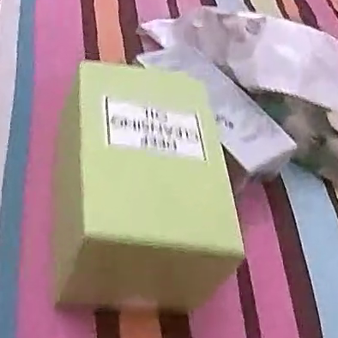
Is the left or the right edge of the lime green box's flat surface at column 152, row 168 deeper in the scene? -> right
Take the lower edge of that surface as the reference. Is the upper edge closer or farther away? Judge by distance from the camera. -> farther away
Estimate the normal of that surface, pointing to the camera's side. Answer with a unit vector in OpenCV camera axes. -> (0.35, -0.62, -0.70)
